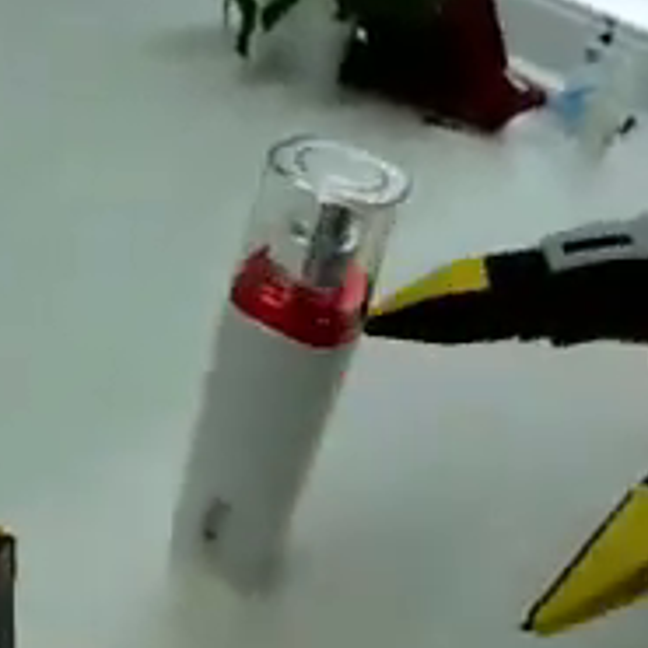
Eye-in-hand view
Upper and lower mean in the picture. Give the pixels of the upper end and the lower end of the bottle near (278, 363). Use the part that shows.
(348, 145) and (210, 580)
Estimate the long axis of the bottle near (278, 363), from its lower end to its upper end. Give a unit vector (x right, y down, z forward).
x=0.29, y=-0.84, z=-0.46
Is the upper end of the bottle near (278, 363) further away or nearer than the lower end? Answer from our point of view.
nearer
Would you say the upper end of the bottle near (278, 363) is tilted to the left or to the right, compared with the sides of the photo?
to the right
